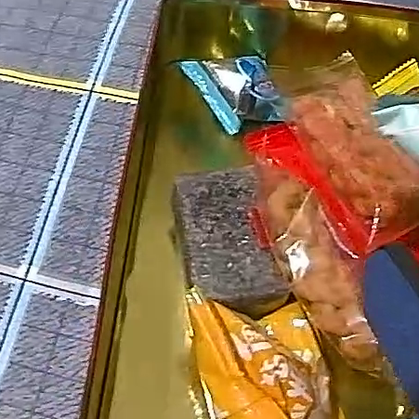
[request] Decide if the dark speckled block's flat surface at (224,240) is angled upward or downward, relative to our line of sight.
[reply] up
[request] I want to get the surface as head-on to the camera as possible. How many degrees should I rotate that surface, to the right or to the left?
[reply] turn it 7 deg left
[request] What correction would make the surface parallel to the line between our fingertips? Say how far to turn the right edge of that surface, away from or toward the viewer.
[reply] turn it 2 deg away from the viewer
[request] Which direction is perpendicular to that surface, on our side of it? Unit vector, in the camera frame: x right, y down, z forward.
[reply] (0.08, -0.51, -0.85)
